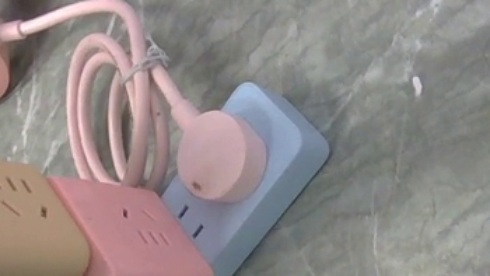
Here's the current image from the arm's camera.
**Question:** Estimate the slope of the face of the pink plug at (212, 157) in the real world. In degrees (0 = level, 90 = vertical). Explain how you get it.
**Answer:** Normal (right, down, forward): [-0.50, -0.10, -0.86]
Up: [-0.59, -0.14, -0.80]
Result: 7 degrees

